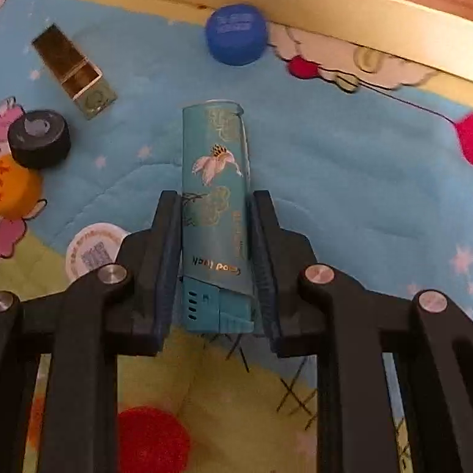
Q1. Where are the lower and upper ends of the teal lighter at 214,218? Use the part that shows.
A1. 219,334 and 210,101

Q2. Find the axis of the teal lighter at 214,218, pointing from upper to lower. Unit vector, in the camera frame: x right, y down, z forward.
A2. x=0.06, y=0.99, z=-0.16

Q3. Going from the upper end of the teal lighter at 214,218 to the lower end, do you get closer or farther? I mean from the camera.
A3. closer

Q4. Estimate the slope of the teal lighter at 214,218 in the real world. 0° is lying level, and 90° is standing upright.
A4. 4 degrees

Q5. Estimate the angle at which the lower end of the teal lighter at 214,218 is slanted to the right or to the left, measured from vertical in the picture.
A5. right by 2 degrees

